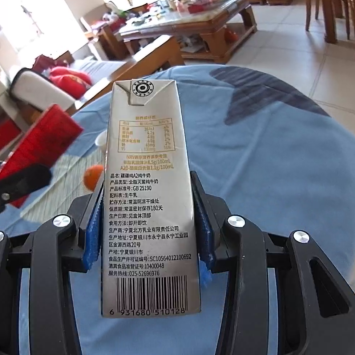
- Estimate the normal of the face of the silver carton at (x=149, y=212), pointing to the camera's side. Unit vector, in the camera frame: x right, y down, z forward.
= [0.10, -0.33, -0.94]
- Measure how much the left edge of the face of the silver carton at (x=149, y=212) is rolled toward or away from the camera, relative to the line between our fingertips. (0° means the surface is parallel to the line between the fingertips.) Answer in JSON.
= {"direction": "away", "degrees": 2}
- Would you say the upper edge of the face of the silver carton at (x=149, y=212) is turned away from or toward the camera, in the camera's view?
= away
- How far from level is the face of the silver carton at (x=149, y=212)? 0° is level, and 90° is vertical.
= 32°
